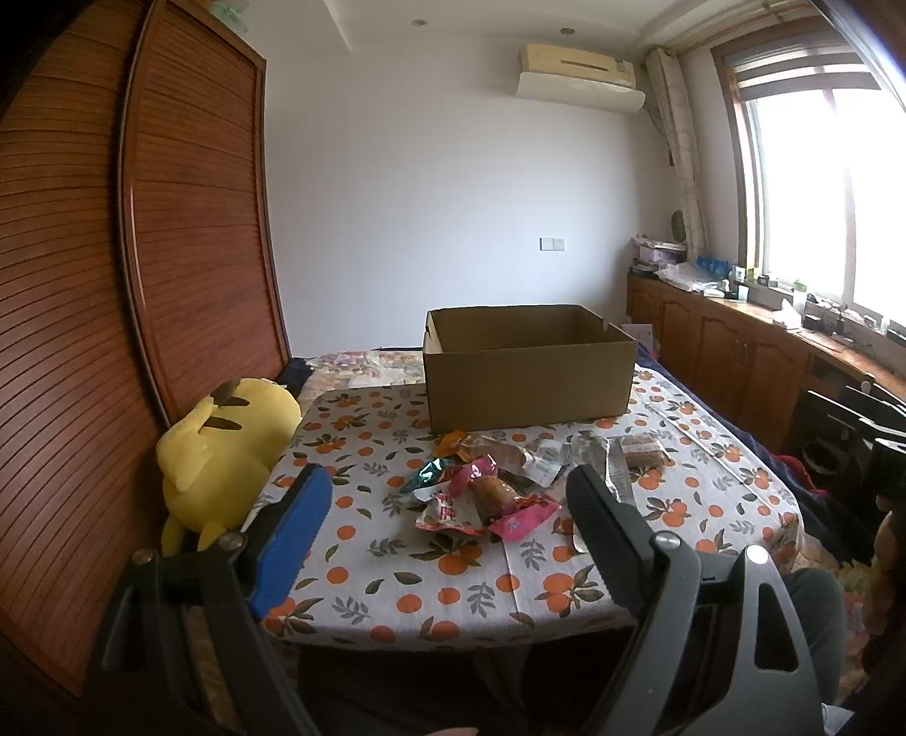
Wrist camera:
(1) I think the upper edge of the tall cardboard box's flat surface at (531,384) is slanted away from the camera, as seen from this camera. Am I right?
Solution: No
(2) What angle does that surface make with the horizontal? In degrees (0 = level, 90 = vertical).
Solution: 87 degrees
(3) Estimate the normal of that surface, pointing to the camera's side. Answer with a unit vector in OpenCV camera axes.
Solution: [0.06, 0.43, -0.90]
